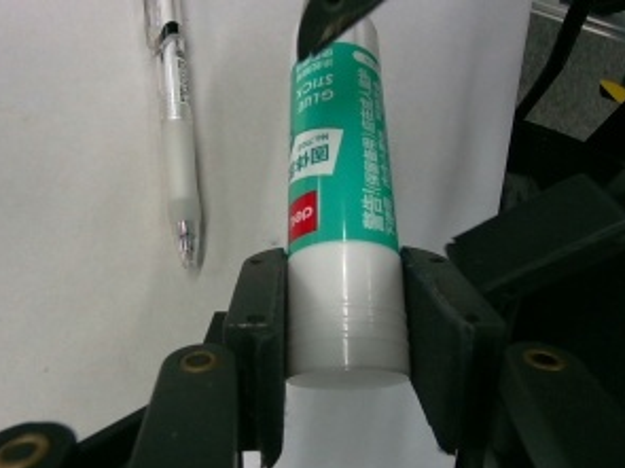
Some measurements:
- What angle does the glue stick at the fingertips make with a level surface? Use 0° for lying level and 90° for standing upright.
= 10°
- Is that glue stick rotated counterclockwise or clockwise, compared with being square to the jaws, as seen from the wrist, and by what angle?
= Counterclockwise by 1°
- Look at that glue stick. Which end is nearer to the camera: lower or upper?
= Lower
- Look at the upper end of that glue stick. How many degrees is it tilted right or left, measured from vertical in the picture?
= Left by 3°
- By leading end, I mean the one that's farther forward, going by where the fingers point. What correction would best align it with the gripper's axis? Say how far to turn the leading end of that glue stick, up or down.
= Turn it down by 48°
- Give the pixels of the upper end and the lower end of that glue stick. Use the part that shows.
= column 331, row 22 and column 350, row 384
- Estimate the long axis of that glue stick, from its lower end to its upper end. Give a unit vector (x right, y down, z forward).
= [-0.02, -0.89, 0.46]
